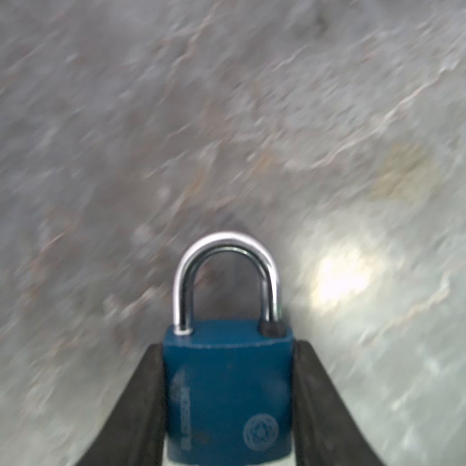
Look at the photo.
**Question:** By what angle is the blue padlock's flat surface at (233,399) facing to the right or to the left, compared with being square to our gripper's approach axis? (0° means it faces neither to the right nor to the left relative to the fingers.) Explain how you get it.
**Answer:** Normal (right, down, forward): x=0.09, y=0.14, z=-0.99
Fingers: x=-0.04, y=-0.56, z=0.83
Result: right by 3°

